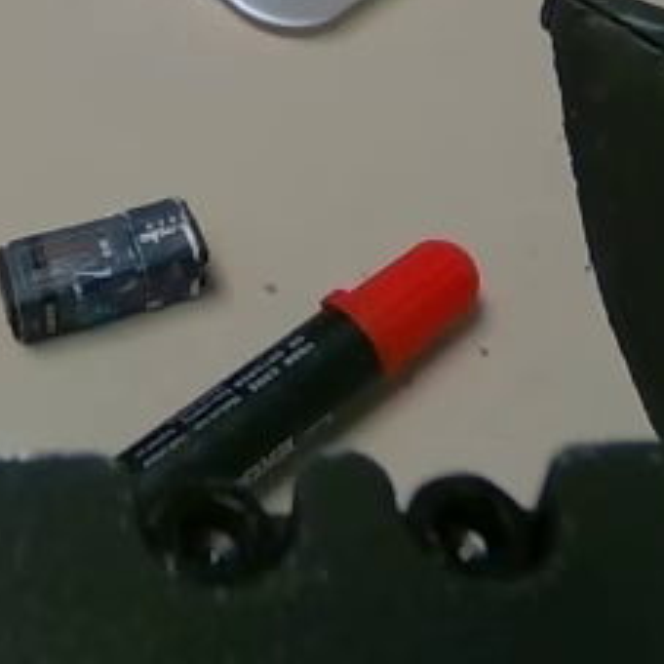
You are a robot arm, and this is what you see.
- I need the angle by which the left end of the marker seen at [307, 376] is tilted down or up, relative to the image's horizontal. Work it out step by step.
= Ends: left [139, 496]; right [471, 258]
Result: Down by 36 degrees
